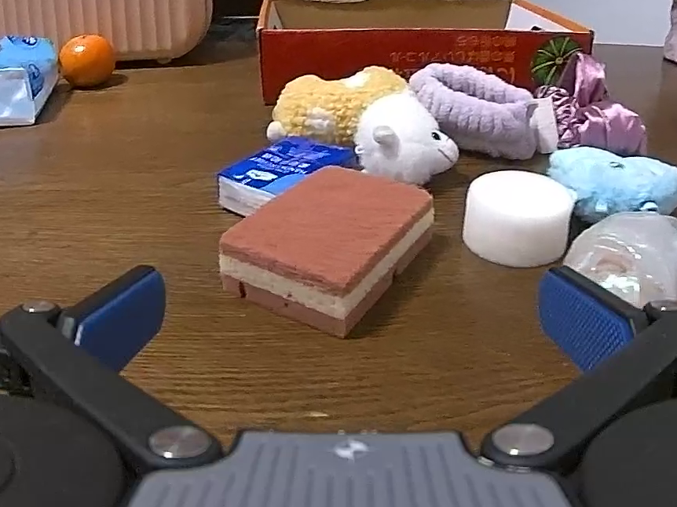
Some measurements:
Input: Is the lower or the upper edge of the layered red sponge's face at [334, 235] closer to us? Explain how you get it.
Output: Normal (right, down, forward): (0.01, -0.83, -0.55)
Result: Lower.
